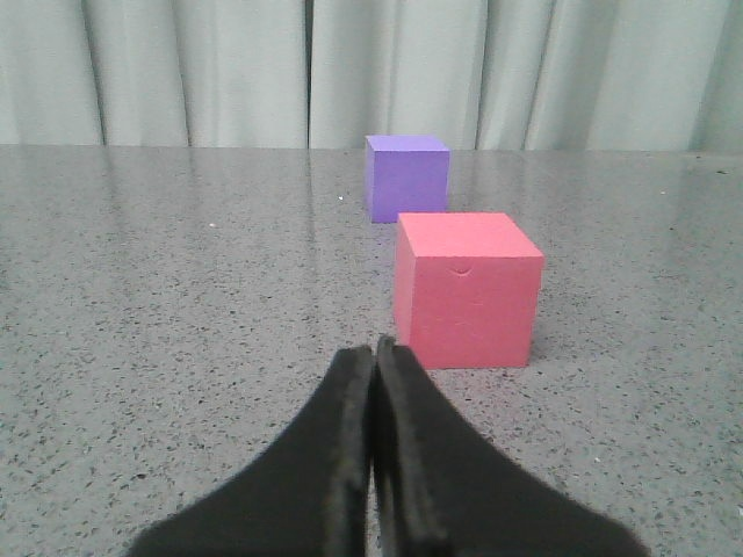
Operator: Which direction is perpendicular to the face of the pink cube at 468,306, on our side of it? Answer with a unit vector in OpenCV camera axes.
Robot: [0.06, 0.45, -0.89]
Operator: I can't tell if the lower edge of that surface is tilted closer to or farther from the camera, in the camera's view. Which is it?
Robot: Farther from the camera.
